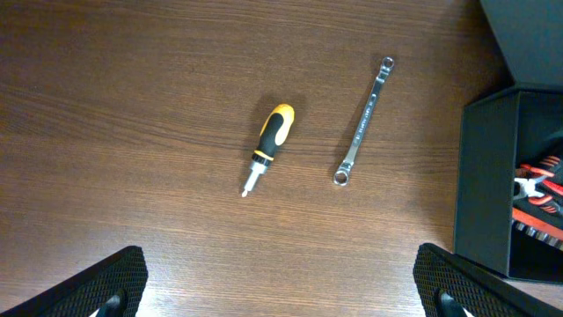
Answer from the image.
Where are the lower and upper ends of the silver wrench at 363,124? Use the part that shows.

339,185 and 389,57

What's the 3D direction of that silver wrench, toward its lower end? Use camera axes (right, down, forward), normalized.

x=-0.38, y=0.92, z=-0.08

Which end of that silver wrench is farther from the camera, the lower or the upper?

upper

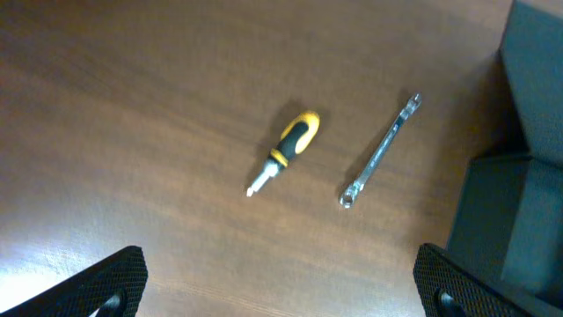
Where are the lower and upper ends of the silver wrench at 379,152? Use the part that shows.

343,206 and 418,93

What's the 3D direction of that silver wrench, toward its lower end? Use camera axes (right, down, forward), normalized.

x=-0.58, y=0.80, z=-0.16

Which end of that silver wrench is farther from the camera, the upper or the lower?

upper

